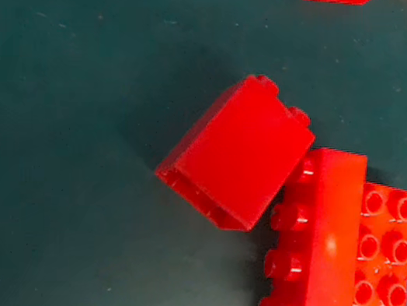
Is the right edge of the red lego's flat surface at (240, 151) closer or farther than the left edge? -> farther
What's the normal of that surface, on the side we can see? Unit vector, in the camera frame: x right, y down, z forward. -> (0.22, -0.03, -0.97)
